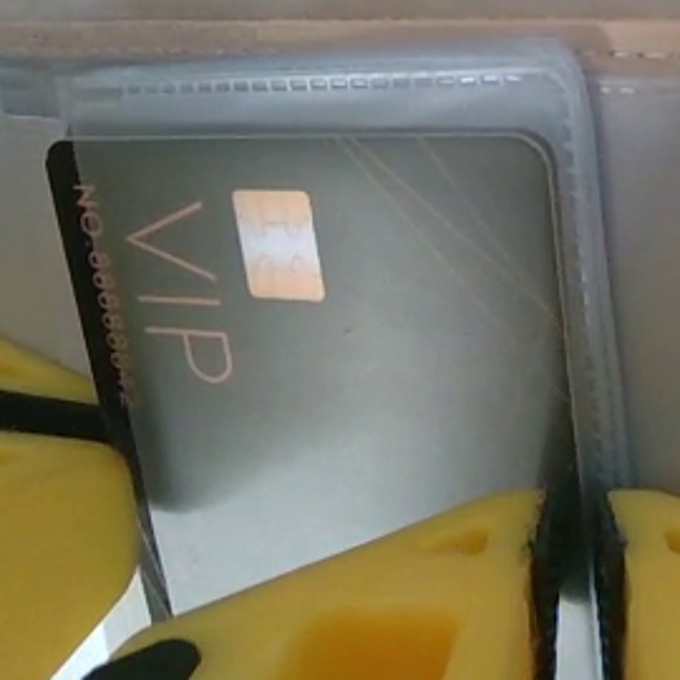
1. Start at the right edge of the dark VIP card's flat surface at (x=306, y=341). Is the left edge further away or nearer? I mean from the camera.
Further away
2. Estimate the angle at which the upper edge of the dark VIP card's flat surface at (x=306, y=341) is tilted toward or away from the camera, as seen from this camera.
26 deg toward the camera
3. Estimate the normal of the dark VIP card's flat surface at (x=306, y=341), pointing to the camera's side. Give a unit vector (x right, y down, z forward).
x=-0.45, y=0.39, z=-0.80
